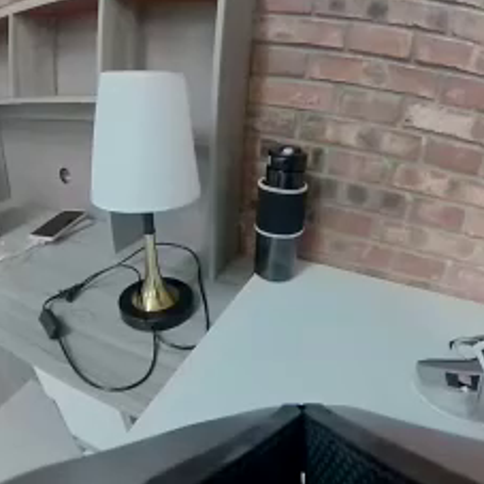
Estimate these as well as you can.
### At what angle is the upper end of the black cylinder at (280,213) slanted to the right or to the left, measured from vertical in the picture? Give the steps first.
Ends: upper (289,145); lower (271,280)
Result: 8° right

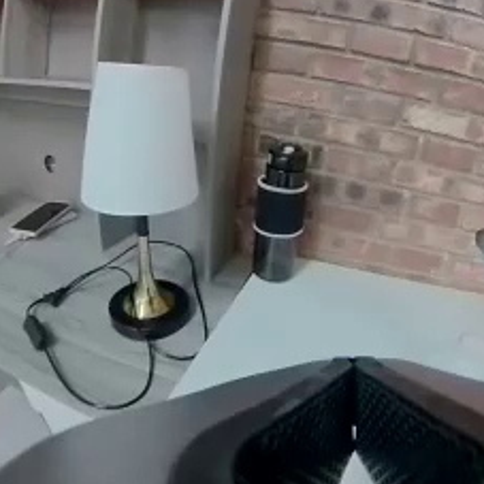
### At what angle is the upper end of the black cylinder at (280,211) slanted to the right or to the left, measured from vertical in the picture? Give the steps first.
Ends: upper (290,143); lower (271,280)
Result: 8° right

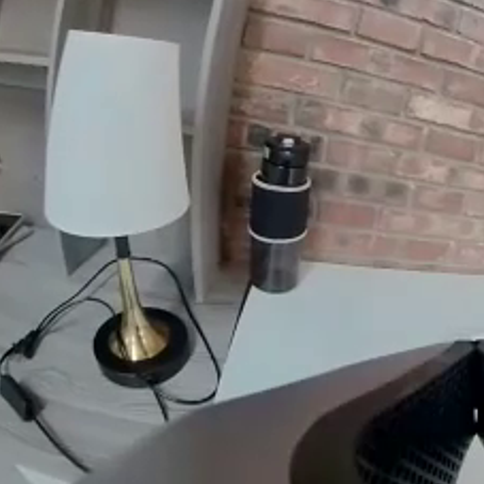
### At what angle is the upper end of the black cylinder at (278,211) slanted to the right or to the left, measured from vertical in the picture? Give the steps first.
Ends: upper (289,134); lower (272,291)
Result: 6° right

